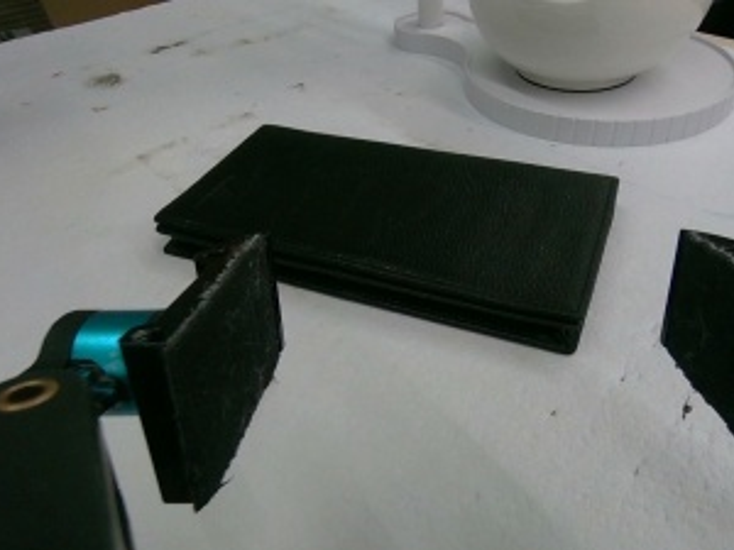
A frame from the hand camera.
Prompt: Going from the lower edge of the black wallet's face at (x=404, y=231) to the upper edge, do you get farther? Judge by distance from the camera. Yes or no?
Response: Yes.

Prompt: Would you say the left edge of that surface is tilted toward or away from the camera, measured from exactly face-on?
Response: Away from the camera.

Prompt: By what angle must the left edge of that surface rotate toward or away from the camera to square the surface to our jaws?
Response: Turn it toward the camera by 4°.

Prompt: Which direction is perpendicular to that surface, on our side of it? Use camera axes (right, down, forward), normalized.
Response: x=-0.14, y=-0.72, z=-0.68

